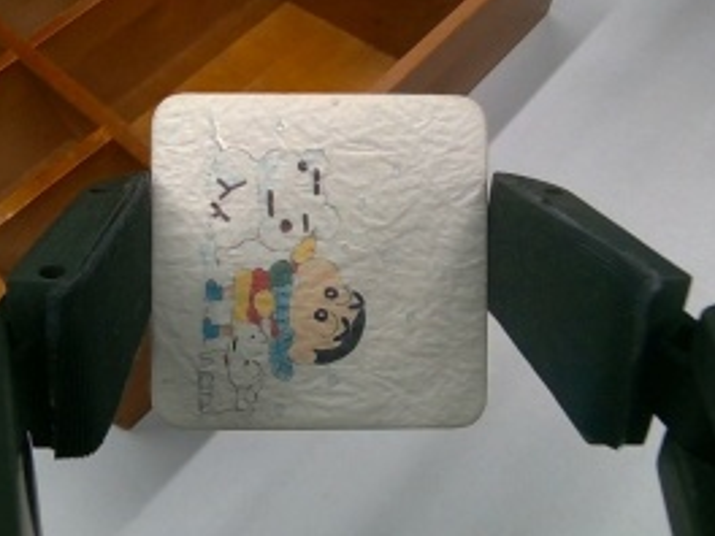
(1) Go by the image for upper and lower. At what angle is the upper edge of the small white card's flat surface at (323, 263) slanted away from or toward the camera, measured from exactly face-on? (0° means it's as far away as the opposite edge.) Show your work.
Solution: Normal (right, down, forward): (0.13, 0.10, -0.99)
Result: toward the camera by 6°
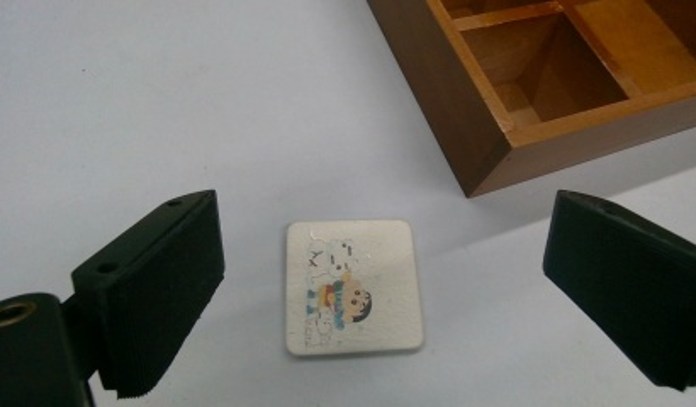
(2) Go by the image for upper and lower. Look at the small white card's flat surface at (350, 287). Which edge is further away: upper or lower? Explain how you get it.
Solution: Normal (right, down, forward): (0.00, -0.42, -0.91)
Result: the upper edge
